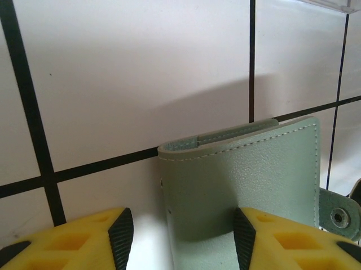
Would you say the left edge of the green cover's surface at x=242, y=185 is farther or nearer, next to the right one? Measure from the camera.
Nearer
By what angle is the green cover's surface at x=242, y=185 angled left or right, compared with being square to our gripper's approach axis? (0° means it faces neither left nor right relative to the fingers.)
22° right
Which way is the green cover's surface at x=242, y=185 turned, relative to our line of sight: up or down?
Down
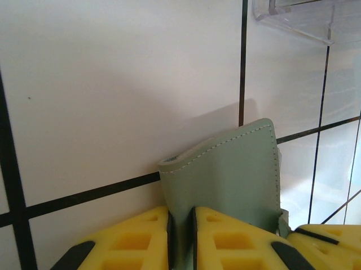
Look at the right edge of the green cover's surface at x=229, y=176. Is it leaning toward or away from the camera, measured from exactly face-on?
Away
